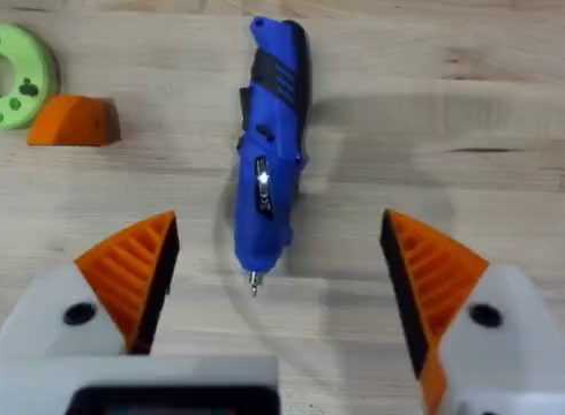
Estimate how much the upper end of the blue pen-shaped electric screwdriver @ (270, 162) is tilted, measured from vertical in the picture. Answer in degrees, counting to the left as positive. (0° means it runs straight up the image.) -7
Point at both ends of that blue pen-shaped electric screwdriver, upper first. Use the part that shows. (288, 20) and (253, 295)
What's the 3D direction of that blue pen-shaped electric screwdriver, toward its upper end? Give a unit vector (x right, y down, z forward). x=0.13, y=-0.99, z=-0.09
